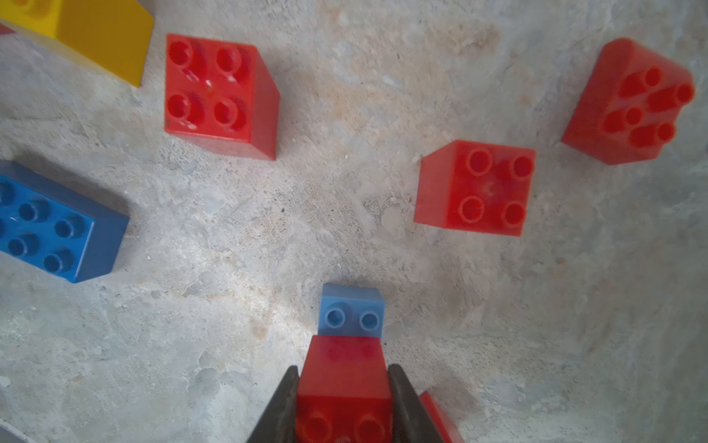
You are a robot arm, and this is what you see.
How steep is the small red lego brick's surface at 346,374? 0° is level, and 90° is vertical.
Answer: 88 degrees
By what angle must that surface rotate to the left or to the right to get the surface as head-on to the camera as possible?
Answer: turn it 6 degrees to the left
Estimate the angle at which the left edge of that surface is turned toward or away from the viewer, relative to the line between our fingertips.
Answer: 3 degrees toward the viewer
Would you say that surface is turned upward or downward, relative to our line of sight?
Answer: upward
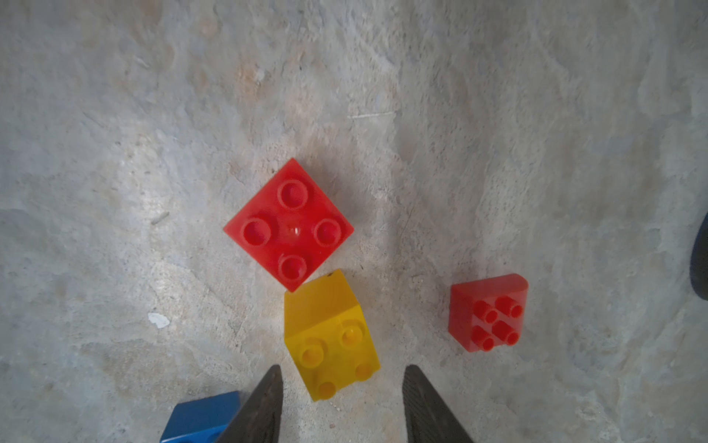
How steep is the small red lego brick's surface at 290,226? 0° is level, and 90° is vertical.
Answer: 2 degrees
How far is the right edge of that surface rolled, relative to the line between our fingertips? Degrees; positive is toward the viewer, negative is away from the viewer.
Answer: -12
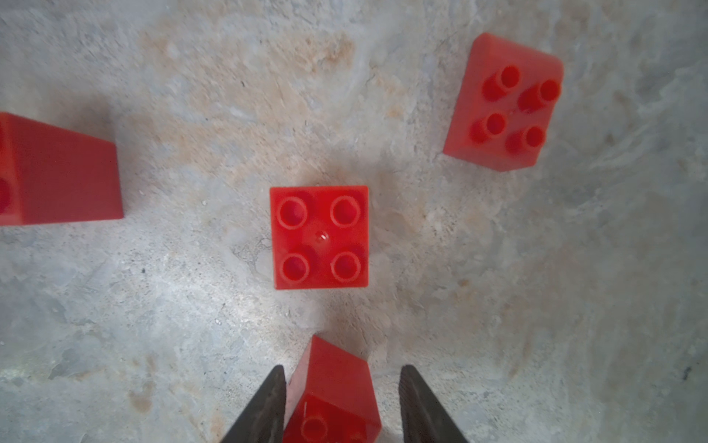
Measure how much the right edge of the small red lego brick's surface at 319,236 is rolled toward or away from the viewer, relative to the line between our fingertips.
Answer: 2 degrees away from the viewer
